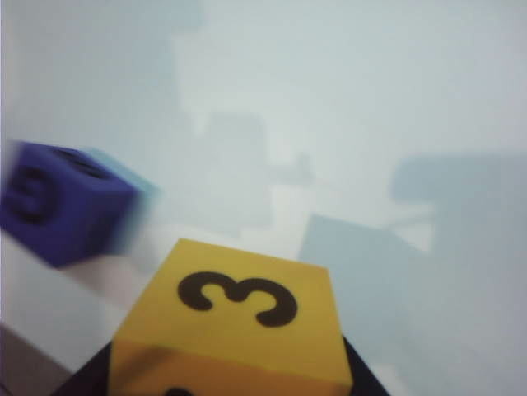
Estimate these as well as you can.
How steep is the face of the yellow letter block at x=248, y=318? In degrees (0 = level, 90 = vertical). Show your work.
Normal (right, down, forward): x=0.15, y=-0.93, z=-0.33
Up: x=-0.18, y=0.08, z=-0.98
Result: 77°
